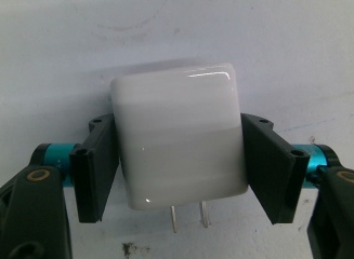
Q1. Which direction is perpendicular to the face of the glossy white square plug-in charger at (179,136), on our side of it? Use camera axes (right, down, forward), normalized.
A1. [0.13, 0.07, -0.99]

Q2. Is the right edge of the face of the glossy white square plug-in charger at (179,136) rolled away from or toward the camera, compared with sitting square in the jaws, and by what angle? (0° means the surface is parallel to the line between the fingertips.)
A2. 3 degrees away from the camera.

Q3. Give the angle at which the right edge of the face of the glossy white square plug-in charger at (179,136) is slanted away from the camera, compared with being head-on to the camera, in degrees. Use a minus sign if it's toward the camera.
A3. 8

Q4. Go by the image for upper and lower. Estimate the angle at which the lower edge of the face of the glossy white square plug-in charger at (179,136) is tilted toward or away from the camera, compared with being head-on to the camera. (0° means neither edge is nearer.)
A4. 6 degrees away from the camera.

